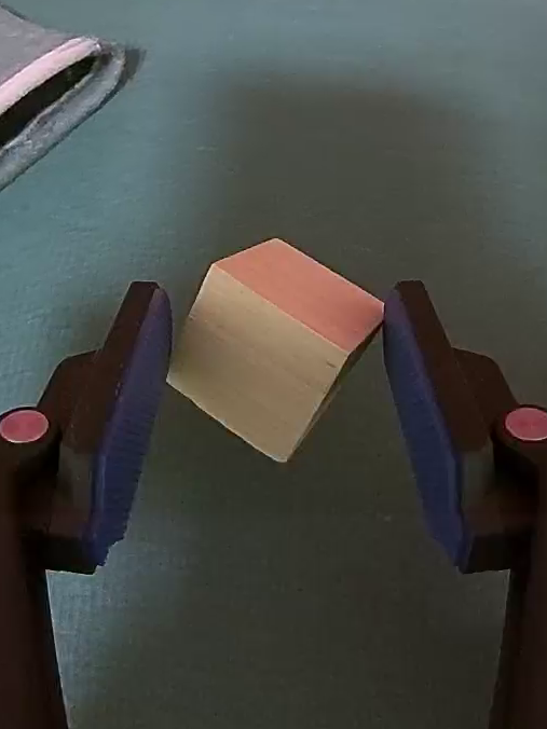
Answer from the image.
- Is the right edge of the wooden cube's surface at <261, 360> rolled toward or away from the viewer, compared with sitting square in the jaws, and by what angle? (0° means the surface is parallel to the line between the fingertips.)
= Toward the viewer by 30°.
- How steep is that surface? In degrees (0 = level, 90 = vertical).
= 68°.
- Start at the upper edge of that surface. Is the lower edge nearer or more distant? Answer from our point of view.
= More distant.
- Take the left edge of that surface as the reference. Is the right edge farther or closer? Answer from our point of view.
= Closer.
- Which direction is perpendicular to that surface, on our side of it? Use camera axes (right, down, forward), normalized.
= (-0.50, 0.46, -0.73)
